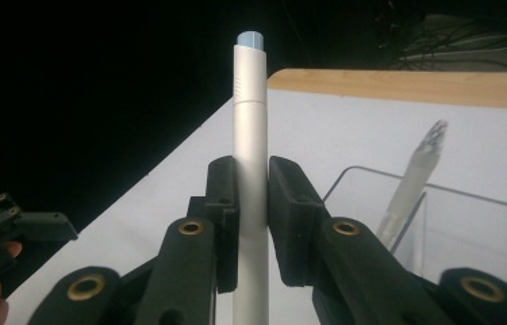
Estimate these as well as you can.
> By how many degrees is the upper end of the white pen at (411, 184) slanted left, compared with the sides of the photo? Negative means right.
-27
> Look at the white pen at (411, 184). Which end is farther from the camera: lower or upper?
the lower end
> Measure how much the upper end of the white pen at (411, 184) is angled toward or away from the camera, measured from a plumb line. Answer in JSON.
{"direction": "away", "degrees": 24}
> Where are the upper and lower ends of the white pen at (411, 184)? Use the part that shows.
(444, 120) and (380, 244)
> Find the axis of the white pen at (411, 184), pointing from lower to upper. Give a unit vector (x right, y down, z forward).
(0.19, -0.88, -0.44)
